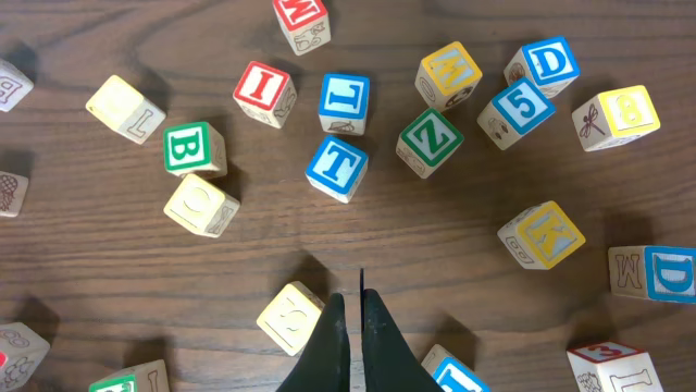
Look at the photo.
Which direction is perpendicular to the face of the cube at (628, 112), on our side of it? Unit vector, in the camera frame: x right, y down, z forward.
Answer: x=-0.05, y=-0.18, z=-0.98
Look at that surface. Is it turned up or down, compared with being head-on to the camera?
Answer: Up
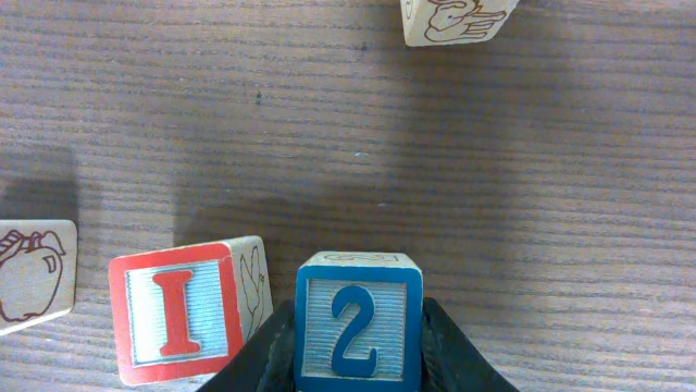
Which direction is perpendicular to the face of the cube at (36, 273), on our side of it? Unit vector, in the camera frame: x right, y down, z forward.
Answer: x=1.00, y=-0.07, z=0.01
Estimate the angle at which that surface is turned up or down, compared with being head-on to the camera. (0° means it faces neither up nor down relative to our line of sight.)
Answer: Up by 1 degree
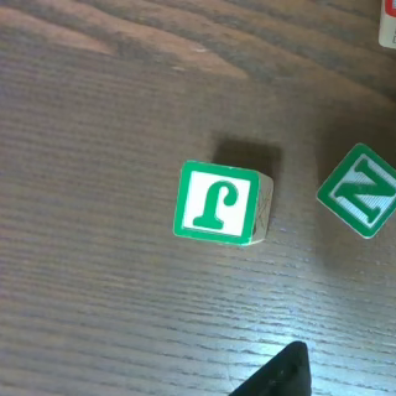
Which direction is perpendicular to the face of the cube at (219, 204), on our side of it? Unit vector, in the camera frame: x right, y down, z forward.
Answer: x=-0.33, y=-0.05, z=-0.94
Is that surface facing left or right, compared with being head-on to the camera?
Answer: Left
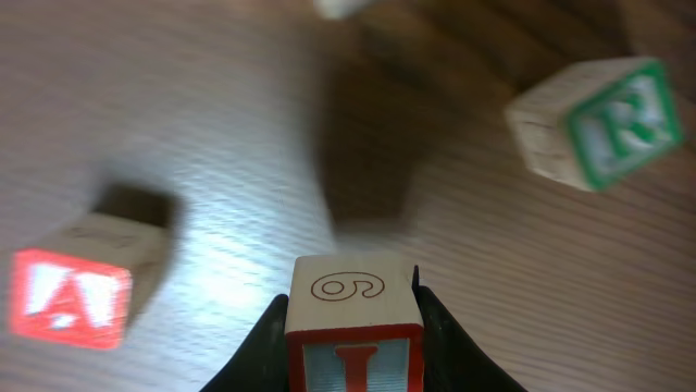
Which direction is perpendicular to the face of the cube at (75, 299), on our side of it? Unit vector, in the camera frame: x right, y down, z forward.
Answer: x=0.07, y=0.28, z=-0.96
